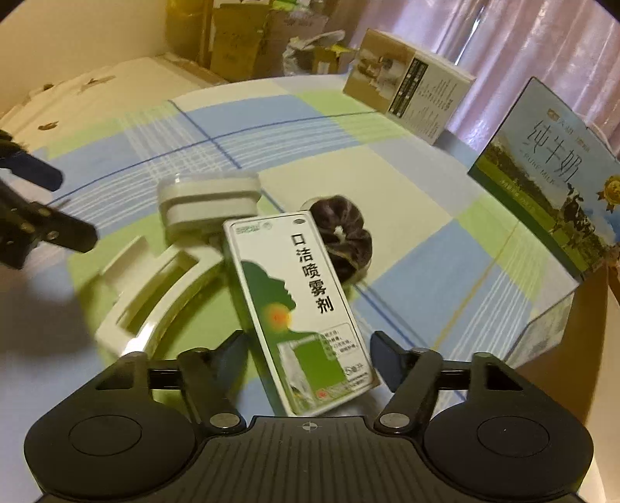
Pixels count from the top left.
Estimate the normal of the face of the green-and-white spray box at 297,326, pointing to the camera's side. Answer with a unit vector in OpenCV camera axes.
x=0.30, y=-0.44, z=-0.85

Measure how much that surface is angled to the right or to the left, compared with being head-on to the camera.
15° right

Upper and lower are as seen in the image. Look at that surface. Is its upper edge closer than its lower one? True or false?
False

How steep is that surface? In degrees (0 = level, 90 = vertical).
11°

